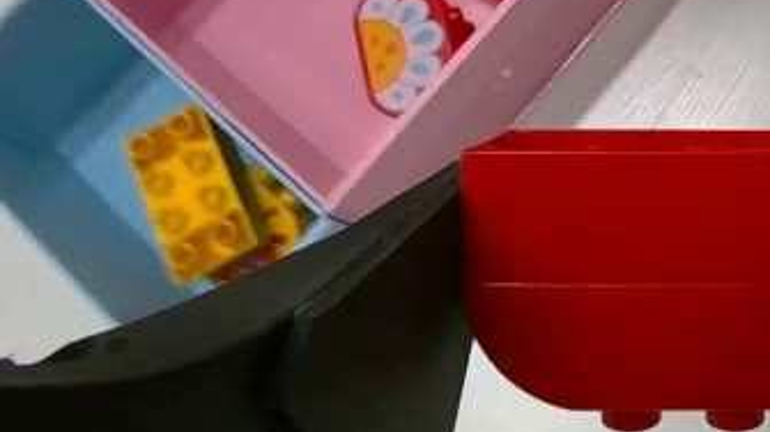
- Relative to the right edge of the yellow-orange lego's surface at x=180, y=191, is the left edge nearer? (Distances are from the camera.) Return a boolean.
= False
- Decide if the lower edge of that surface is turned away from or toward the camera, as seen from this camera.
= Toward the camera.
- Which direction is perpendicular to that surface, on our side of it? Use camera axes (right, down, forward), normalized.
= [-0.37, -0.18, -0.91]
